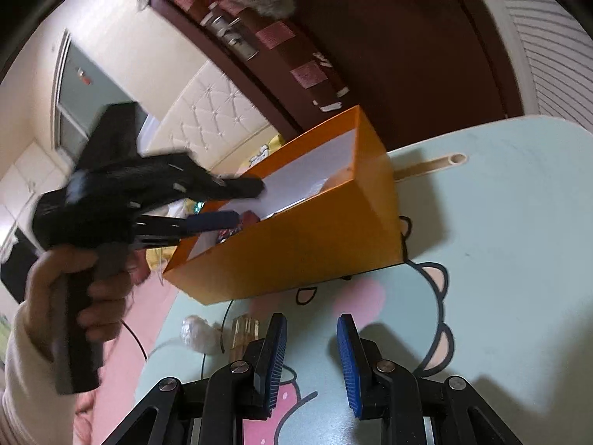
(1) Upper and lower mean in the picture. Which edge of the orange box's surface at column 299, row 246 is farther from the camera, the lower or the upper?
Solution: The lower edge.
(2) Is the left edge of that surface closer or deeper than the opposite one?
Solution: Deeper.
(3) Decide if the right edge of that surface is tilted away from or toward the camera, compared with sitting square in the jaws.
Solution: Toward the camera.
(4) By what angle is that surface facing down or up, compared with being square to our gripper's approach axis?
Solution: 39° down.
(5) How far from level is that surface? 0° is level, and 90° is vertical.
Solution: 89°.
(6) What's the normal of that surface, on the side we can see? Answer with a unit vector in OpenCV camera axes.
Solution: x=-0.20, y=0.70, z=-0.68
